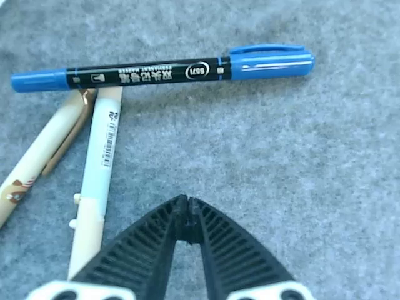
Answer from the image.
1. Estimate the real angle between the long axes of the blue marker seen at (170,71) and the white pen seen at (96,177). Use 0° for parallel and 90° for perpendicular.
77°
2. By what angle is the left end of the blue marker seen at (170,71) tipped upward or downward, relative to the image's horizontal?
Downward by 5°
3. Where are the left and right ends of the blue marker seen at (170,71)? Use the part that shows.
(12,85) and (314,58)
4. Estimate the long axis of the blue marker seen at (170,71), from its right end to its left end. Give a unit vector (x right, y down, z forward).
(-0.99, 0.10, -0.02)
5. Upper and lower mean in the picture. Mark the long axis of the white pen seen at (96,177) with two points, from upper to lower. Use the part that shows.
(112,85) and (79,279)
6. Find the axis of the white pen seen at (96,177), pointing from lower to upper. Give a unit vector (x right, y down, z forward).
(0.12, -0.98, 0.14)
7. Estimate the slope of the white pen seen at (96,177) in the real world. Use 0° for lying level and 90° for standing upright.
0°
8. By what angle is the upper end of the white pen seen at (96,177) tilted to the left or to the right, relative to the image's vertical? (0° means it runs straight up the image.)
To the right by 10°
